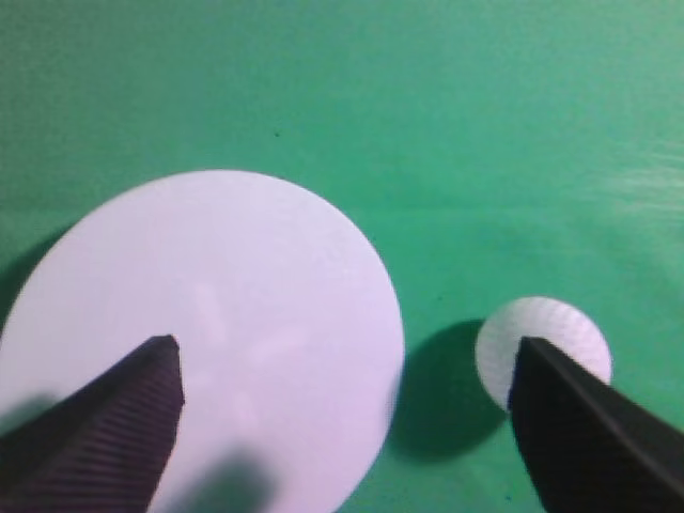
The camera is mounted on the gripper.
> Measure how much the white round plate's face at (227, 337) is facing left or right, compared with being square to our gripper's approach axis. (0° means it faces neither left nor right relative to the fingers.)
20° right
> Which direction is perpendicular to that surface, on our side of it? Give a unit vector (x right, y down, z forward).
[0.31, -0.01, -0.95]
